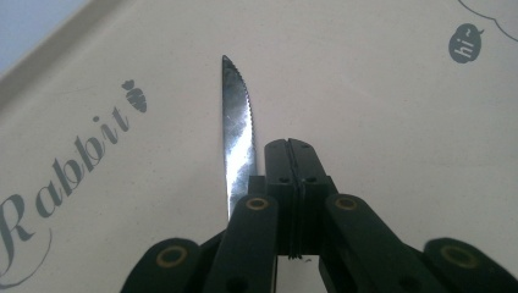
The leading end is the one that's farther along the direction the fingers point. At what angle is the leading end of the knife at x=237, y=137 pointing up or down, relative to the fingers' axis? 56 degrees up
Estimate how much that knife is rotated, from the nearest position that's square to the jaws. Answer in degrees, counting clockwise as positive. -4
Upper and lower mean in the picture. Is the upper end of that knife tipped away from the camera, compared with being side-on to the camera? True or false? true
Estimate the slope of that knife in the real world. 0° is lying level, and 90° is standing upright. 1 degree
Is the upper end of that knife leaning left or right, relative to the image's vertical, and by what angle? 2 degrees left
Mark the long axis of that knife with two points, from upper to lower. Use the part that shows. x=234, y=55 and x=240, y=217
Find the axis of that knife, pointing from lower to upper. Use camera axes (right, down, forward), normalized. (-0.06, -0.96, 0.29)
